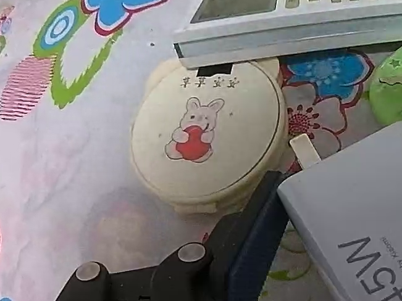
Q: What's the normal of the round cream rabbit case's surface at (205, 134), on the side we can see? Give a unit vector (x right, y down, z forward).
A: [-0.38, -0.48, -0.80]
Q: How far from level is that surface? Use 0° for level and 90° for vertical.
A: 1 deg
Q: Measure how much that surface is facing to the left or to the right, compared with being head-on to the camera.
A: 25 deg left
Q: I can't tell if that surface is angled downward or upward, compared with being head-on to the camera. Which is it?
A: up
